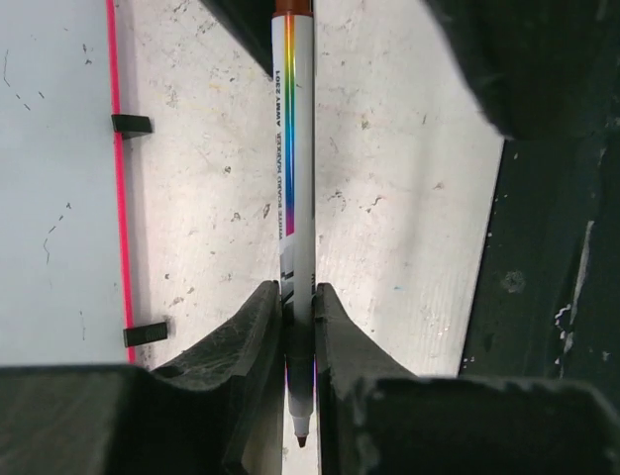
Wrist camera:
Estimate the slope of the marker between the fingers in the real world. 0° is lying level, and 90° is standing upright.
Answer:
18°.
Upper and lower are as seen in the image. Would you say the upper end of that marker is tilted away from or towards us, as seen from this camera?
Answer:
Towards us.
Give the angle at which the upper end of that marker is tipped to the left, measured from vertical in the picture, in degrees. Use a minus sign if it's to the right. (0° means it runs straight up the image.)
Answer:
1
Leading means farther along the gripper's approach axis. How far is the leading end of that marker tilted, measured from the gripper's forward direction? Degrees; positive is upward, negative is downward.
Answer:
53
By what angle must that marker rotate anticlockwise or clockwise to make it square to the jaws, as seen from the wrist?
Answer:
Turn it 1° clockwise.
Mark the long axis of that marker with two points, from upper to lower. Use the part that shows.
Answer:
(292, 0) and (301, 446)
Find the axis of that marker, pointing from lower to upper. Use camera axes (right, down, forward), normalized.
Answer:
[-0.01, -0.98, -0.22]
